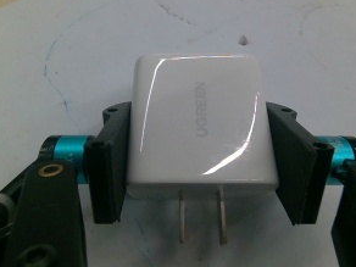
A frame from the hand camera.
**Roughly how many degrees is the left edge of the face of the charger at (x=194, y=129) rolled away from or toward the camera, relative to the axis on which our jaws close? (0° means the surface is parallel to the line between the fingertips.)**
Away by 1 degree.

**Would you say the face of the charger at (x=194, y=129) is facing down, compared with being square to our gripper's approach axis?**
No.

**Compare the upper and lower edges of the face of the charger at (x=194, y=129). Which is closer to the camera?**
Lower.

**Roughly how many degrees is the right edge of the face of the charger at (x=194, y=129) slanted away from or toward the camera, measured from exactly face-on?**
Away by 4 degrees.

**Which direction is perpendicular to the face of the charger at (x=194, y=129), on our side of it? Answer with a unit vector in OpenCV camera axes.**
[0.01, -0.35, -0.94]

